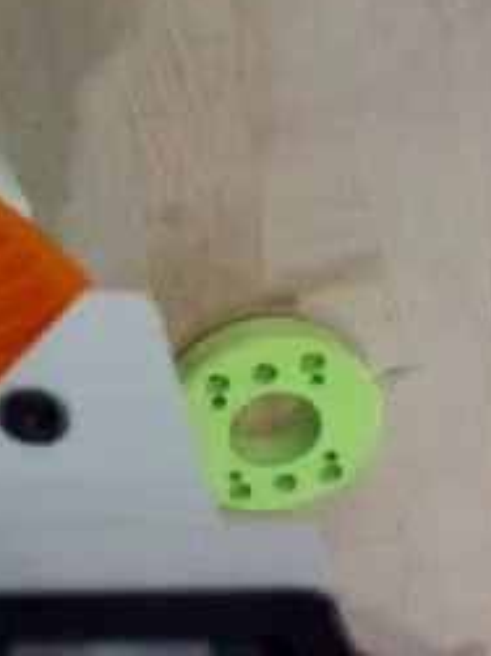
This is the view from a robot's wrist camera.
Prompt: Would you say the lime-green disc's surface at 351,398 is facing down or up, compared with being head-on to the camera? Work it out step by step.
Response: Normal (right, down, forward): (0.30, 0.49, -0.82)
Result: Down.

